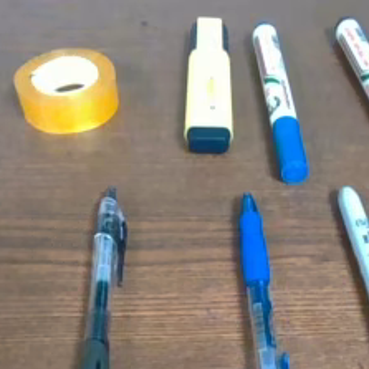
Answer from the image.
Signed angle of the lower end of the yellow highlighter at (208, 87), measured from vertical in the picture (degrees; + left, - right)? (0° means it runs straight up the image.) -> -1
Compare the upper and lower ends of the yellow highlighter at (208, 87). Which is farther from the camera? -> Upper
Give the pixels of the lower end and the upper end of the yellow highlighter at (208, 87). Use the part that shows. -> (209, 153) and (207, 17)
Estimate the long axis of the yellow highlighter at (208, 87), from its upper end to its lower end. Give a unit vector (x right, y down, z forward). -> [-0.02, 0.71, -0.71]
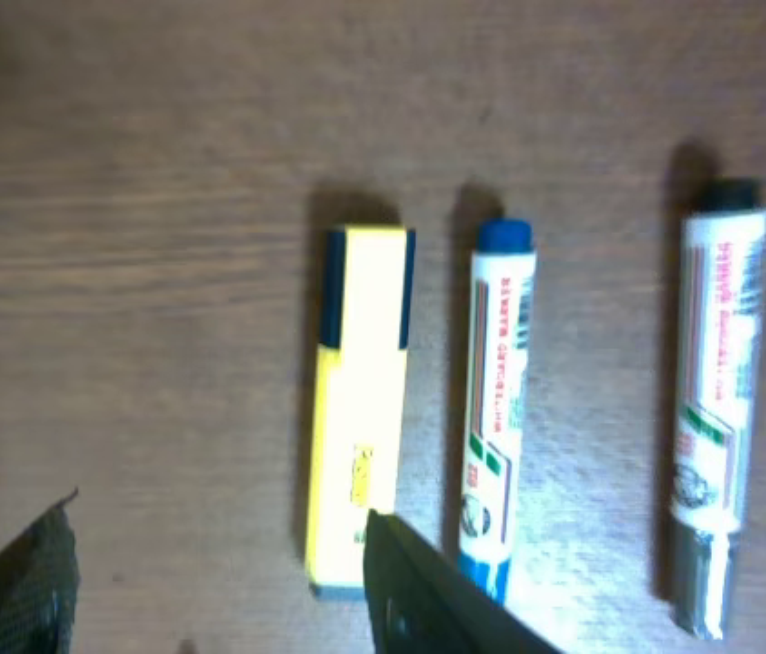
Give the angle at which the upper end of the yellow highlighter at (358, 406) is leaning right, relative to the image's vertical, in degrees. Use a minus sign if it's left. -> 6
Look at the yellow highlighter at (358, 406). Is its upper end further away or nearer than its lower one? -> Nearer
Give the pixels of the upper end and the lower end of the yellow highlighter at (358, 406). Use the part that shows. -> (376, 226) and (339, 598)
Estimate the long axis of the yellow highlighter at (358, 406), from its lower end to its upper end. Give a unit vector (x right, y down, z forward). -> [0.10, -0.96, -0.25]
